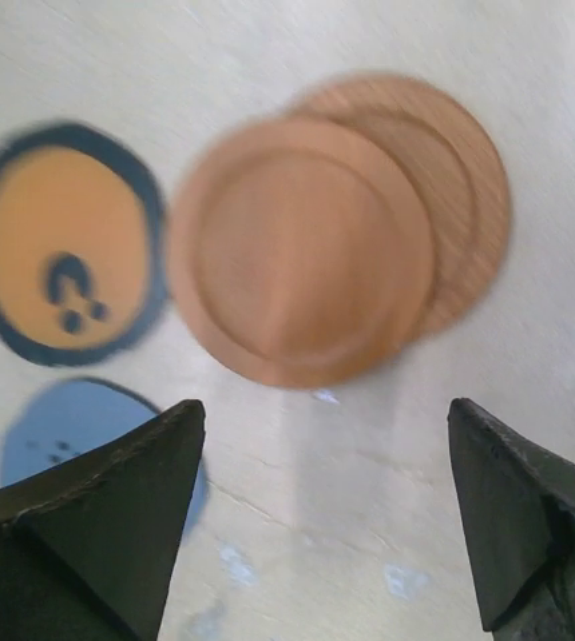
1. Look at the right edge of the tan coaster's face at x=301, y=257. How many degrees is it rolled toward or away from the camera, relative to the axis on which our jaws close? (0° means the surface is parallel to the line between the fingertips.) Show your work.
Normal (right, down, forward): x=-0.31, y=0.20, z=-0.93
Line between the fingertips: x=0.99, y=0.00, z=-0.11
Result: 11° toward
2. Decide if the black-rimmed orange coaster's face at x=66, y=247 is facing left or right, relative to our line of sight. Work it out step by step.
Normal (right, down, forward): x=-0.22, y=0.22, z=-0.95
Result: Left
